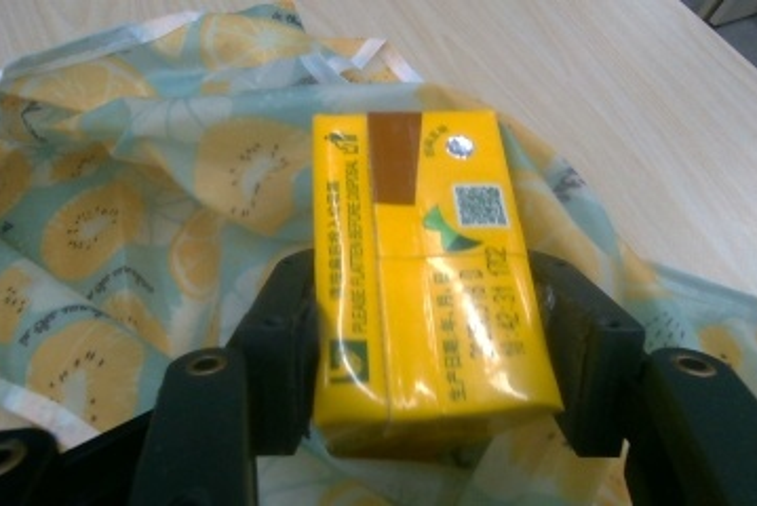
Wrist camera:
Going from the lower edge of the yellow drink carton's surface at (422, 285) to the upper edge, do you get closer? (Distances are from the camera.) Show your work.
Normal (right, down, forward): [0.01, -0.42, -0.91]
Result: No.

